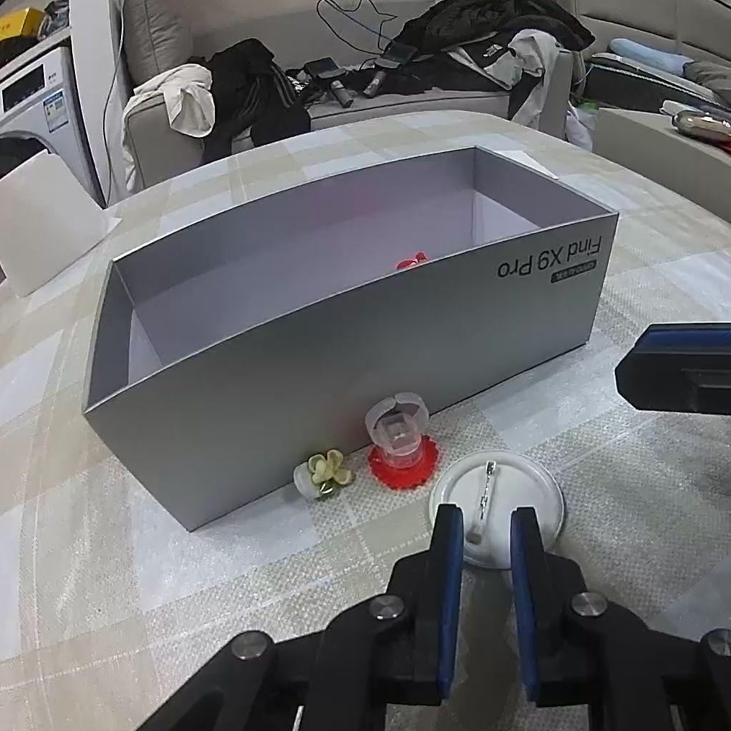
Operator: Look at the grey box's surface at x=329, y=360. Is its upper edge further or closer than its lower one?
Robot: Closer
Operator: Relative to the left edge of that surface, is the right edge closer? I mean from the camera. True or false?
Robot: False
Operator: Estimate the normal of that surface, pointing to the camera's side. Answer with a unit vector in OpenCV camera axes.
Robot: x=0.39, y=0.58, z=-0.71
